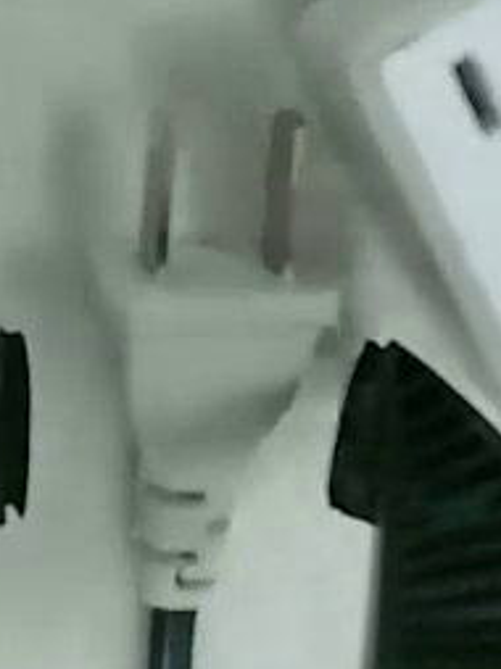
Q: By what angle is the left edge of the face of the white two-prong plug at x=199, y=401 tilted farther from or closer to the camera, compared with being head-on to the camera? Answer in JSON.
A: {"direction": "closer", "degrees": 7}
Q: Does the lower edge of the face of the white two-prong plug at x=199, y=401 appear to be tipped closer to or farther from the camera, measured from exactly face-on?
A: Farther.
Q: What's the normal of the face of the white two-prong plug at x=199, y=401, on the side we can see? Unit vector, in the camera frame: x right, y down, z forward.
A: x=0.16, y=0.39, z=-0.91
